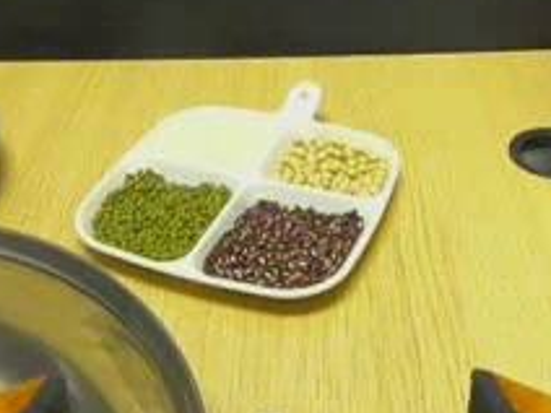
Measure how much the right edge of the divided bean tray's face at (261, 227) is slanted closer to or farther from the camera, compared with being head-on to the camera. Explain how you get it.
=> Normal (right, down, forward): x=-0.07, y=-0.75, z=-0.65
Result: 7 deg closer
